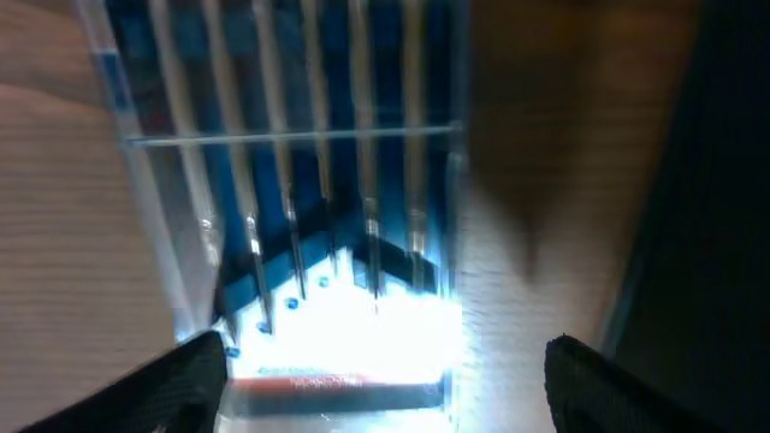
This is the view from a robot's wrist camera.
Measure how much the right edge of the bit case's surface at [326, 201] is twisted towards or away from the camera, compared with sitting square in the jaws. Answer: 0 deg
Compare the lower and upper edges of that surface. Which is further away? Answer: Lower
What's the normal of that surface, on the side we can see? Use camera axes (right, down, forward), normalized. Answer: [0.00, 0.38, -0.93]
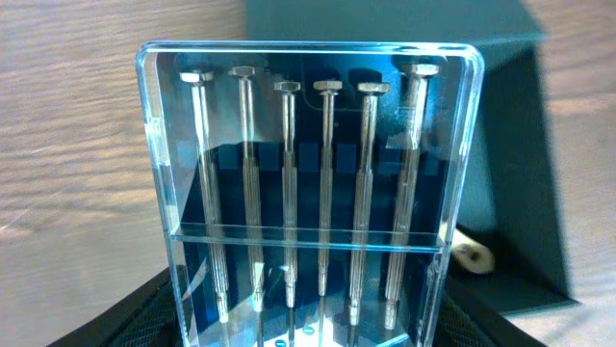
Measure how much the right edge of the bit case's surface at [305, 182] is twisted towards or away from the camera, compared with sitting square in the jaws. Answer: Towards by 3 deg
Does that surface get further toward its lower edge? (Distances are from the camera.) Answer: Yes
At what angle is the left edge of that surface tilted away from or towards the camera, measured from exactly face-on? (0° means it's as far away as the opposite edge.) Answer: Away by 4 deg
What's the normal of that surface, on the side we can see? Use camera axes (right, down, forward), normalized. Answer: [-0.06, 0.26, -0.96]
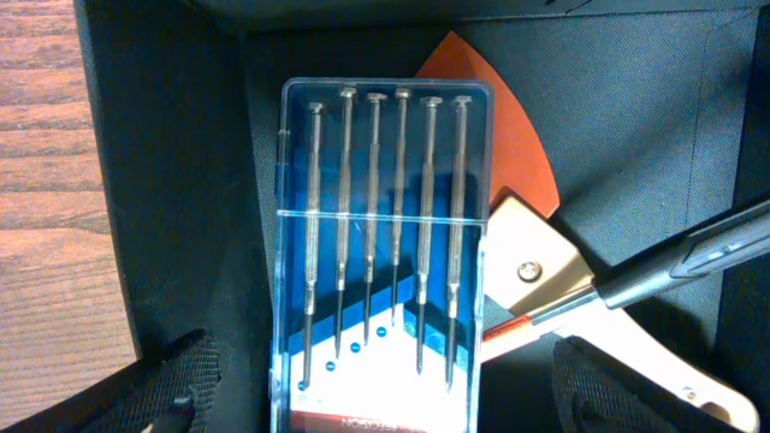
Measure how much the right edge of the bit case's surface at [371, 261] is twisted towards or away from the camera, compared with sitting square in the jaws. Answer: Towards by 1 deg
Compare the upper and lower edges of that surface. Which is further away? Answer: Lower
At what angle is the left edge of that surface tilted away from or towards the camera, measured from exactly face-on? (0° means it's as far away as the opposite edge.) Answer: Away by 3 deg
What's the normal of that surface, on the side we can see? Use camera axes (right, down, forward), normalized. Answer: [-0.02, 0.08, -1.00]
